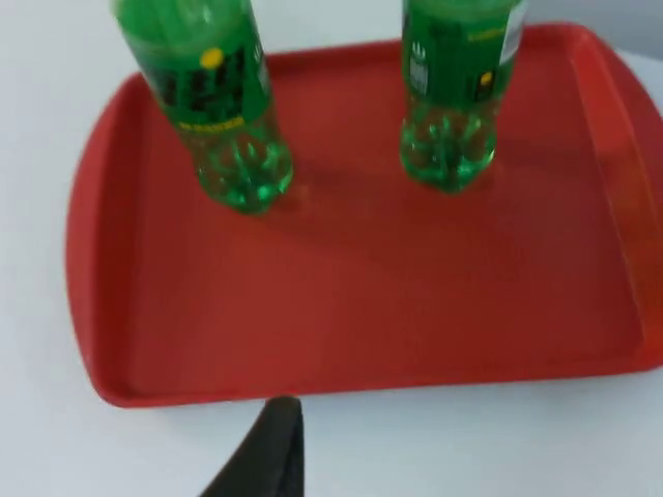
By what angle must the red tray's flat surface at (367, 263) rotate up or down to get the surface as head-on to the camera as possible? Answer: Turn it down by 24°.
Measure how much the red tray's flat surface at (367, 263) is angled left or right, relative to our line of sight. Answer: Left by 3°.
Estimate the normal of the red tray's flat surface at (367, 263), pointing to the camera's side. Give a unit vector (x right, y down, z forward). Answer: [-0.10, -0.43, -0.90]
